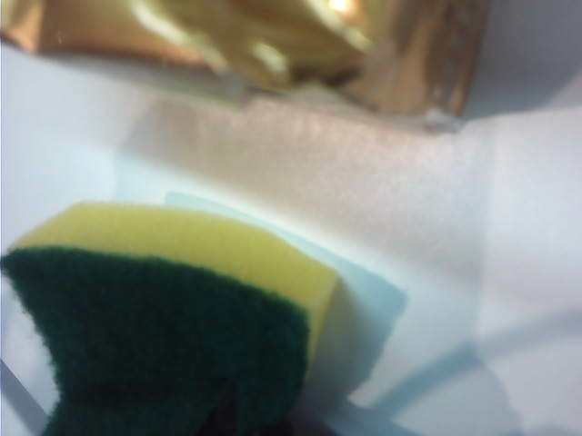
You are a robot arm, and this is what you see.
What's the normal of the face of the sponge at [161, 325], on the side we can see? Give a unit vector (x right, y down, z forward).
(-0.19, 0.21, -0.96)
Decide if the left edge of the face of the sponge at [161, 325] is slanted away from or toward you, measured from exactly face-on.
away from me
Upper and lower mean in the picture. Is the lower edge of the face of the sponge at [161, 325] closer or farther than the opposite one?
farther
